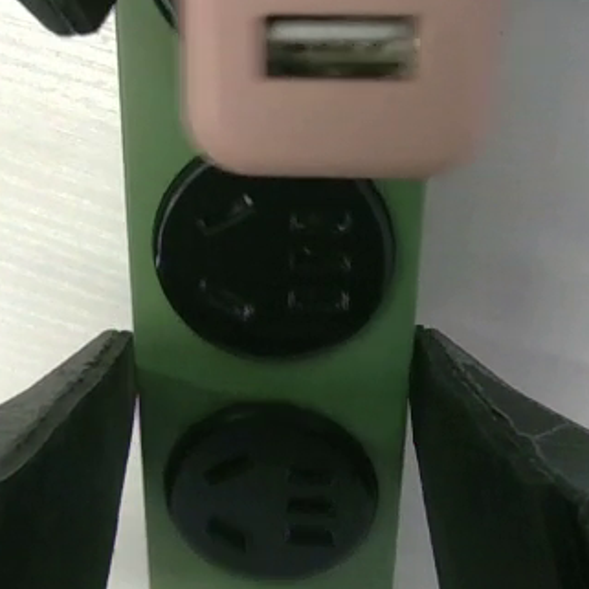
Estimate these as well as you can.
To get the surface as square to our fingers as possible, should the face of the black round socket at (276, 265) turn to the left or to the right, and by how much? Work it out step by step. Normal (right, down, forward): (-0.04, 0.41, -0.91)
Fingers: (-0.01, -0.81, 0.59)
Result: Turn it to the right by 4°.
